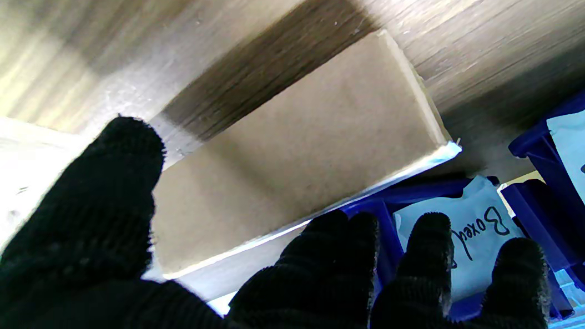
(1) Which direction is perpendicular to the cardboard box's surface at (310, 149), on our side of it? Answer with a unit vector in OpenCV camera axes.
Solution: x=-0.52, y=0.13, z=-0.85
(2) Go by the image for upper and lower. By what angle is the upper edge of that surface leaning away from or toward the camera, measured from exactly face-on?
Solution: toward the camera by 6°
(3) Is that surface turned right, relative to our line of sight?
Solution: no
